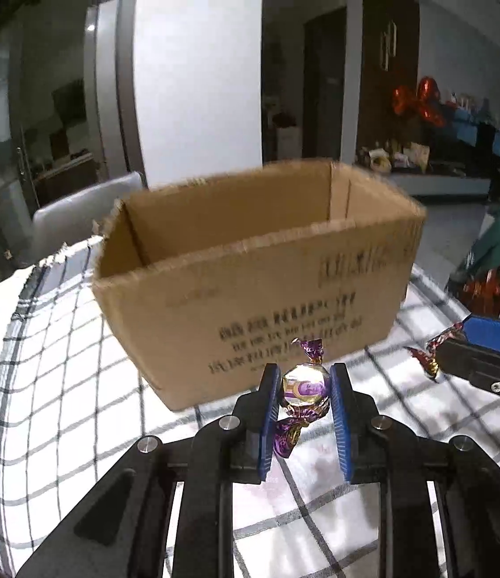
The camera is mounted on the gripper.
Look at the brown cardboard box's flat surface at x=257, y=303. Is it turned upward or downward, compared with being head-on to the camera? Downward
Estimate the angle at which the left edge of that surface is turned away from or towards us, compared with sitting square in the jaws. Towards us by 24 deg
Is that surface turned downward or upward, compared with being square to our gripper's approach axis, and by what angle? Downward by 30 deg
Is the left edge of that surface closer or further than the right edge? Closer
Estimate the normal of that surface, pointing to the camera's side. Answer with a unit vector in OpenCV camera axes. [0.27, 0.62, -0.74]
